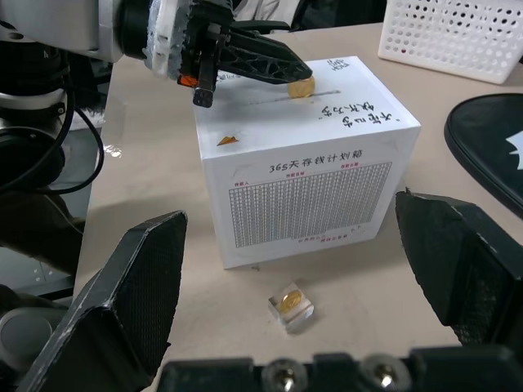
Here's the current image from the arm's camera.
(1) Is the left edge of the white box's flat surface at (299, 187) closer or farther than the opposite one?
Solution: closer
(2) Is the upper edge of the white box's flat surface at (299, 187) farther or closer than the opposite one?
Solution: closer
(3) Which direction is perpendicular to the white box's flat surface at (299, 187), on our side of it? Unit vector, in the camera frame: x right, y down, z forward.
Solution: x=0.20, y=0.65, z=-0.73
